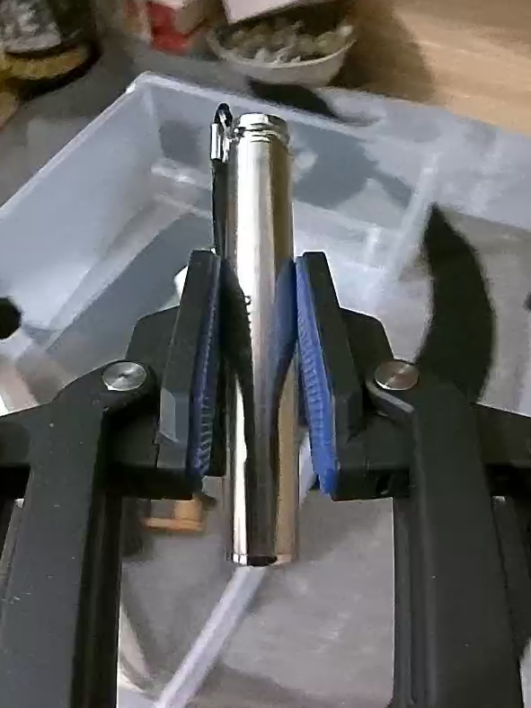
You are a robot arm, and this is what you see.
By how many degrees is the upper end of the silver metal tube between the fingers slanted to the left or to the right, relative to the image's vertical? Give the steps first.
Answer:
Ends: upper [260, 114]; lower [259, 565]
Result: 0°
